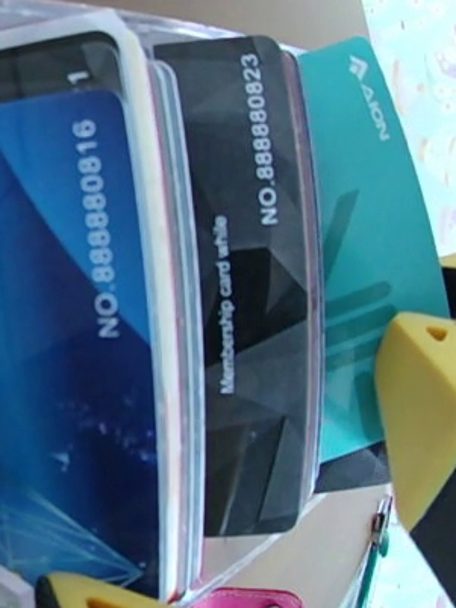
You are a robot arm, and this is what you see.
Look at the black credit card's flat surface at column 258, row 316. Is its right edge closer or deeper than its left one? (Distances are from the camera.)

Deeper

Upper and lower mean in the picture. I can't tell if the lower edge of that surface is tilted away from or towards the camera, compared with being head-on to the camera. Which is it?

Away from the camera

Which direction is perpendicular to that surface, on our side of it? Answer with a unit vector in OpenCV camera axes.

(0.42, 0.20, -0.89)

